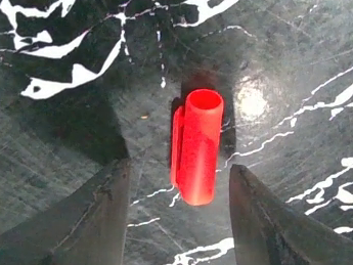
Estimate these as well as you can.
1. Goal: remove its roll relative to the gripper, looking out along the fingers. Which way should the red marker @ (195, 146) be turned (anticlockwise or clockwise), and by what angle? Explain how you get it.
Ends: upper (201, 88); lower (189, 204)
Axis, lower to upper (right, down, forward): [0.05, -0.80, -0.60]
Fingers: [0.01, -0.79, 0.62]
Result: turn it 4° anticlockwise
